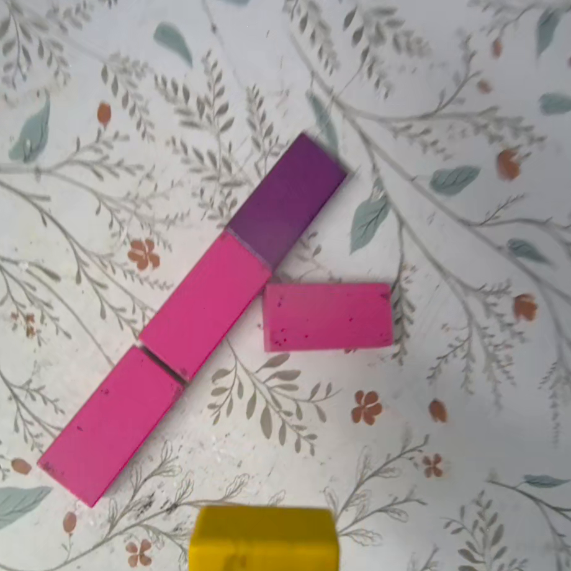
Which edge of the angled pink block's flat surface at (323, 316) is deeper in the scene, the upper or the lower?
upper
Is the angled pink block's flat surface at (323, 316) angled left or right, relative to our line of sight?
right
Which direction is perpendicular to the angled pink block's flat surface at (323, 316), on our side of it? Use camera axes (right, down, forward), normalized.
(0.21, -0.23, -0.95)
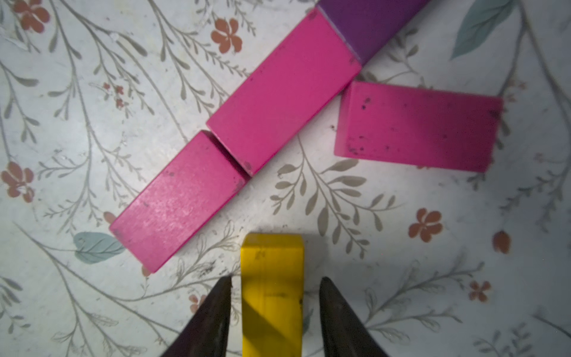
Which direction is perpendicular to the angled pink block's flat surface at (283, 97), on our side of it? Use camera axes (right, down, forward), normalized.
(0.01, 0.14, -0.99)
